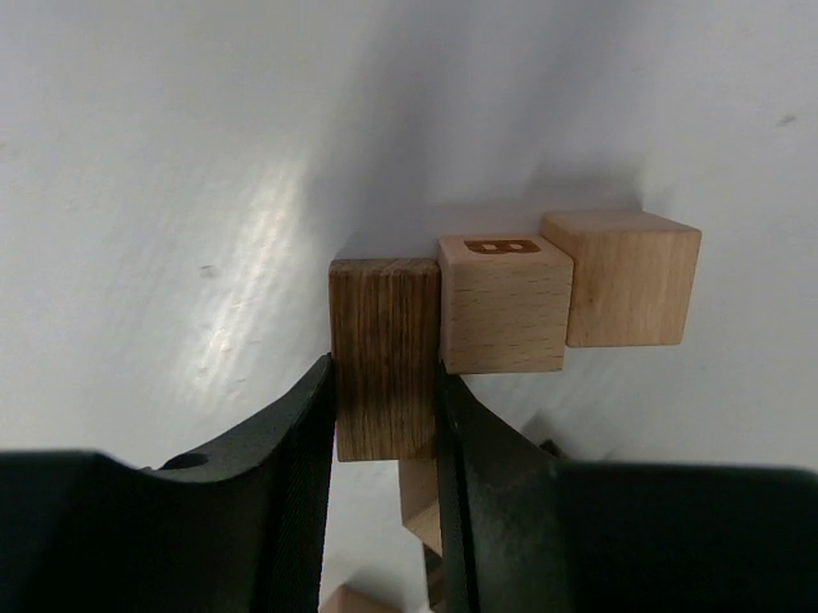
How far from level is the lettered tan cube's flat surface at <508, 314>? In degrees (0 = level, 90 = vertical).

4 degrees

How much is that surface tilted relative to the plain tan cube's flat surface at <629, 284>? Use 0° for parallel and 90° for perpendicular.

1 degree

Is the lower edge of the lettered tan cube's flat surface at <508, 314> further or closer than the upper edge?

further

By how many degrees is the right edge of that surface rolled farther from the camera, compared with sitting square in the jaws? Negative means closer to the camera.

0

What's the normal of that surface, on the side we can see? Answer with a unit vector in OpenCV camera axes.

[-0.02, 0.31, -0.95]

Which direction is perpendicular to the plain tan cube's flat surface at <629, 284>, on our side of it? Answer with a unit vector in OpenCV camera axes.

[-0.02, 0.30, -0.95]

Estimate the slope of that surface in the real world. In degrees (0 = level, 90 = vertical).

5 degrees

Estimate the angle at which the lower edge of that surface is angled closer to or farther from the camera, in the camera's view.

16 degrees farther from the camera

